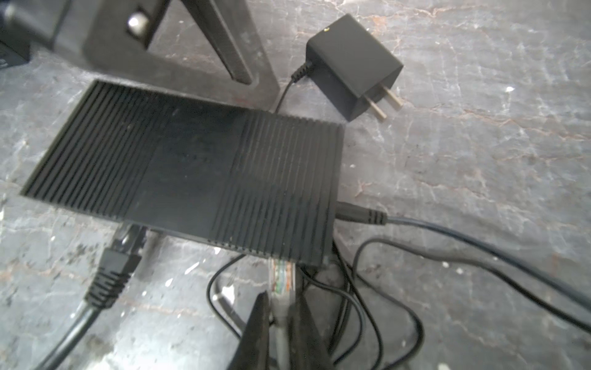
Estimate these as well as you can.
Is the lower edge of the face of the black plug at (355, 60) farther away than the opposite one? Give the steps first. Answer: Normal (right, down, forward): [-0.03, -0.26, -0.97]
Result: nope
